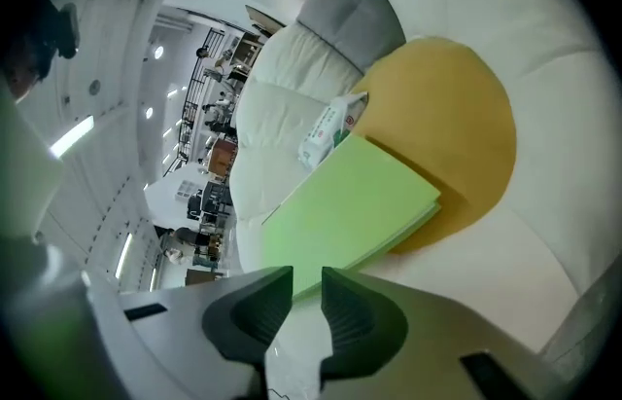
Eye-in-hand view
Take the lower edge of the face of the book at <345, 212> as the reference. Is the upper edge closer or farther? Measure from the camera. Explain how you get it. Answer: Normal (right, down, forward): x=-0.70, y=-0.40, z=-0.60
Result: Farther
